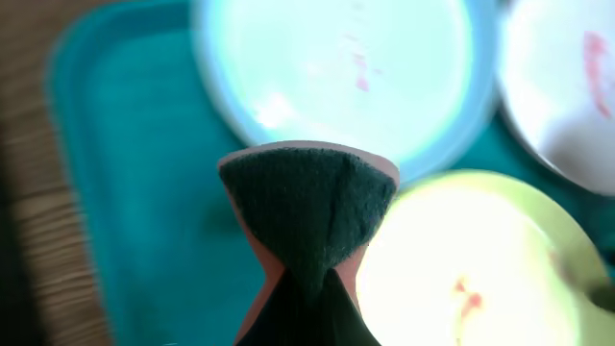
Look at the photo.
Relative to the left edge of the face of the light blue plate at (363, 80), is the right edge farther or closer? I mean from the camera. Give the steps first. Normal (right, down, forward): x=0.16, y=0.02, z=-0.99
Result: Farther.
